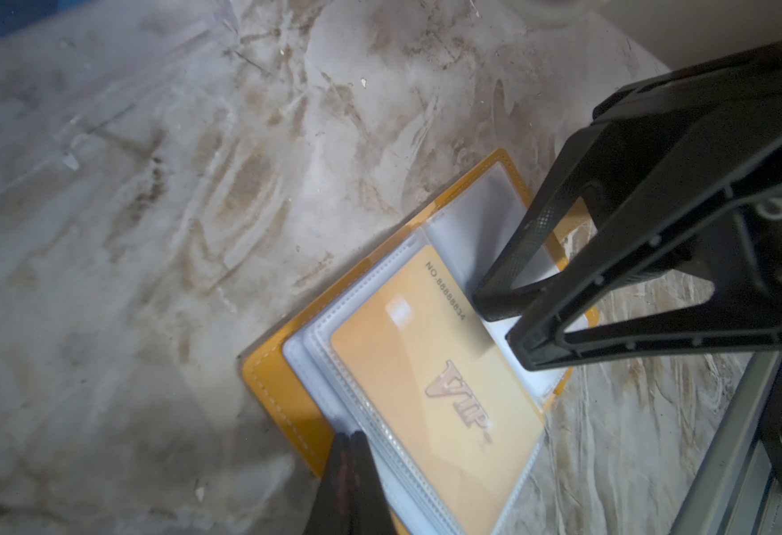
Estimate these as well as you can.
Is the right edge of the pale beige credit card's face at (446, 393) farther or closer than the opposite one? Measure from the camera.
farther

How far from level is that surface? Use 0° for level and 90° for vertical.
2 degrees

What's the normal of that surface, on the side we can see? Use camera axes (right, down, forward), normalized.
[0.55, -0.21, -0.81]

